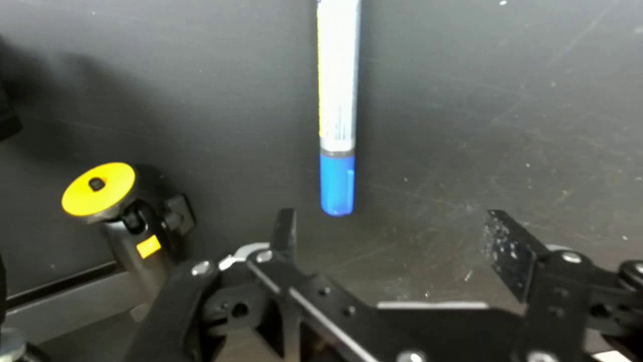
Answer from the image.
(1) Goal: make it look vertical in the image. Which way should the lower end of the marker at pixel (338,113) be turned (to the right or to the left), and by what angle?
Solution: 0°
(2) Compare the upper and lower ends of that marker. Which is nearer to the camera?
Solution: upper
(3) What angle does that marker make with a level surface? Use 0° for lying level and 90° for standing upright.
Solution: 2°
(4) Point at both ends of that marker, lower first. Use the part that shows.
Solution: (338,216) and (338,0)
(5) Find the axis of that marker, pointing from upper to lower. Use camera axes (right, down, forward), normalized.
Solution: (0.02, 0.88, 0.48)
